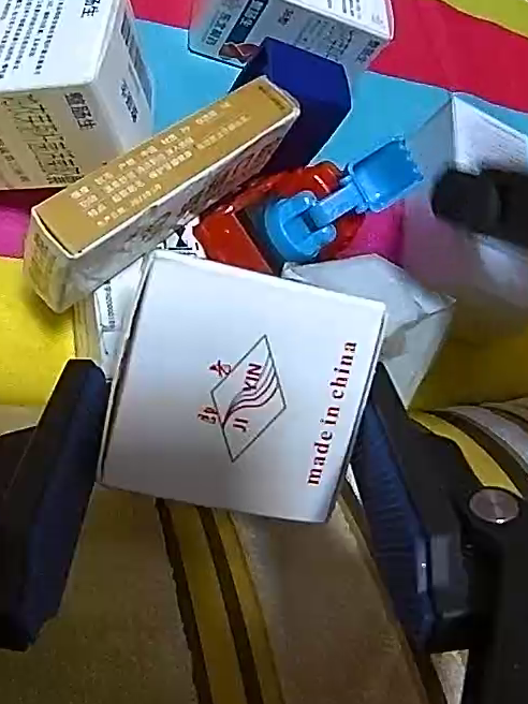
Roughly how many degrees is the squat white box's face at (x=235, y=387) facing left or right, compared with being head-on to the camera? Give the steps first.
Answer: Normal (right, down, forward): [0.10, 0.10, -0.99]
Result: right by 3 degrees
